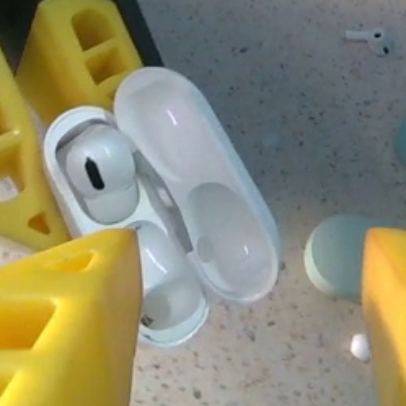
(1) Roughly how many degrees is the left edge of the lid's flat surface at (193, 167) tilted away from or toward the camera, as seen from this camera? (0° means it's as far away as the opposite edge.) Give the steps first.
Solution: Normal (right, down, forward): x=-0.16, y=0.14, z=-0.98
Result: Away by 10°
